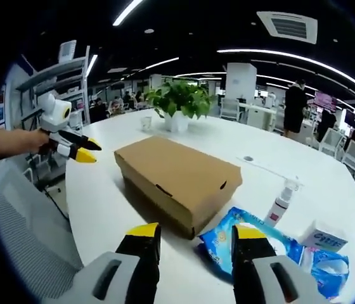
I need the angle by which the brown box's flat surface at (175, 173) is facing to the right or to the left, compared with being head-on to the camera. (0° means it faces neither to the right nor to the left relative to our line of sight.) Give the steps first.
Normal (right, down, forward): (-0.04, -0.89, -0.45)
Result: To the left by 5 degrees.
